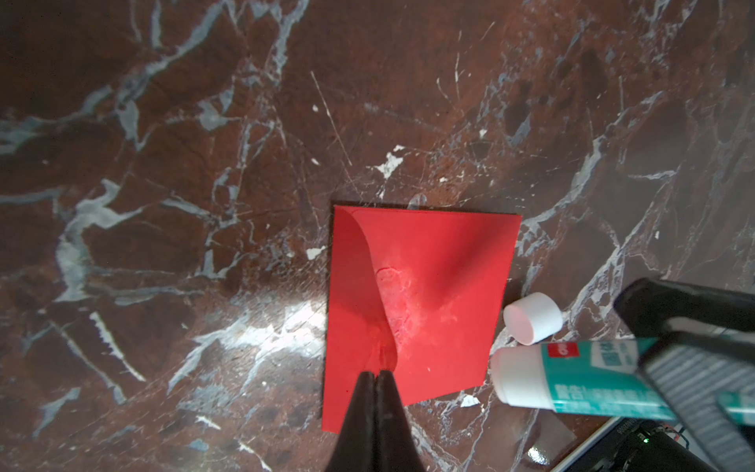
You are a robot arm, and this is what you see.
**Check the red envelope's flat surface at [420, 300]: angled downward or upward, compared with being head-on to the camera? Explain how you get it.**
Normal (right, down, forward): x=0.37, y=0.26, z=-0.89
Result: down

